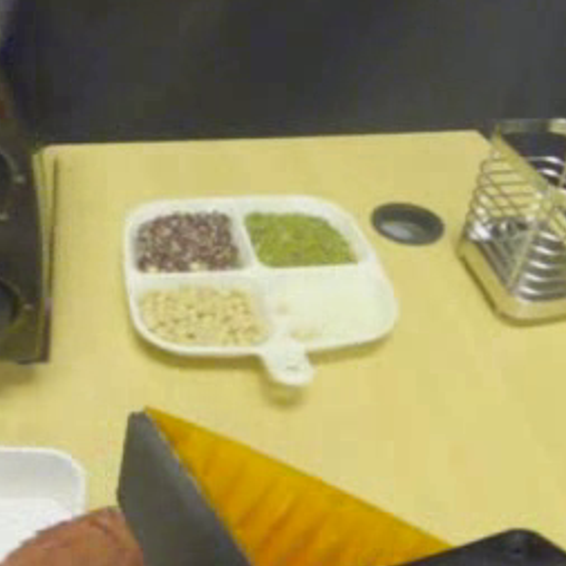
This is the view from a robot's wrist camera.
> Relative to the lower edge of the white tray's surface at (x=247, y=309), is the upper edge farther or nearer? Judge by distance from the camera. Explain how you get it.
Normal (right, down, forward): [0.13, -0.75, -0.64]
Result: farther
